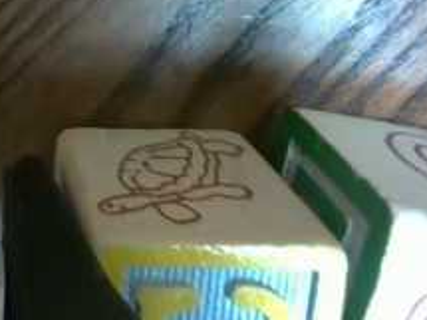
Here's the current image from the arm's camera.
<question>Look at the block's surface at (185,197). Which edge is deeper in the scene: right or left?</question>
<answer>the right edge</answer>
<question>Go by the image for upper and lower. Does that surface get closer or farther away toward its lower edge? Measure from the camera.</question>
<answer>closer</answer>
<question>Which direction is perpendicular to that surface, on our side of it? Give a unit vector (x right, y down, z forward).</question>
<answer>[0.14, -0.87, -0.47]</answer>
